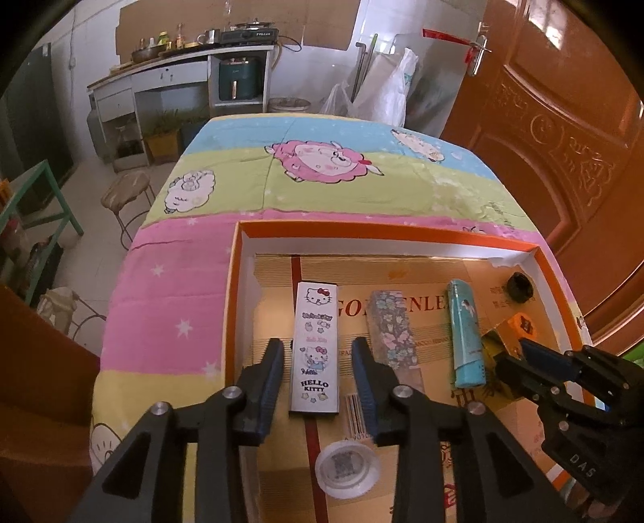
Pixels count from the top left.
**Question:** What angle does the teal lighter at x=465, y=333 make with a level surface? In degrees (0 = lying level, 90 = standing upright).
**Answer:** 1°

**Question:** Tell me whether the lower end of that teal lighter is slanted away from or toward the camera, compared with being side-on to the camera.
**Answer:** toward

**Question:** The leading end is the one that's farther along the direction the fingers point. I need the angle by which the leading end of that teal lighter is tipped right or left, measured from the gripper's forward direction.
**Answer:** right by 14°

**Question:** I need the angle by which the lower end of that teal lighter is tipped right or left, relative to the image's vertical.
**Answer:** right by 6°

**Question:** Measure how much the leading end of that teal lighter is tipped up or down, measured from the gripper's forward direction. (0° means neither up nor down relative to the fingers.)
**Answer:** up by 38°

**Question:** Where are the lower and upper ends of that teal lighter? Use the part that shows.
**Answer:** x=469, y=387 and x=457, y=278

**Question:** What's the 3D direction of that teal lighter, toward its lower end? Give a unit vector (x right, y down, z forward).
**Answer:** [-0.19, 0.73, -0.66]

